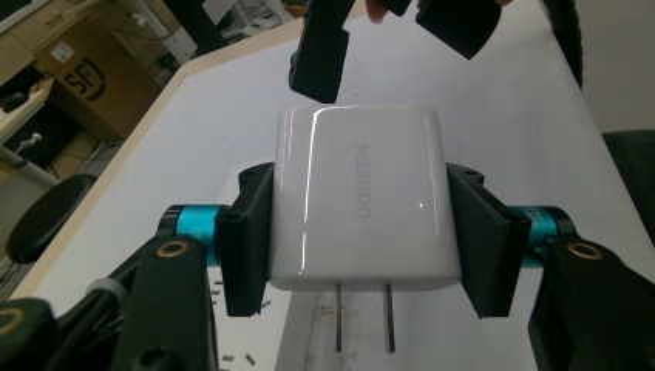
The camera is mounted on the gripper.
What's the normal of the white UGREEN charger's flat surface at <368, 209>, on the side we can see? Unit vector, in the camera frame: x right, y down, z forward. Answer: [-0.08, -0.36, -0.93]
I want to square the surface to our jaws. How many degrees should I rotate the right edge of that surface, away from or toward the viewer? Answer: Turn it away from the viewer by 5°.
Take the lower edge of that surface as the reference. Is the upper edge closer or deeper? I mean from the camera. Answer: Deeper.
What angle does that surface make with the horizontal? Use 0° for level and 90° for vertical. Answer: 28°.
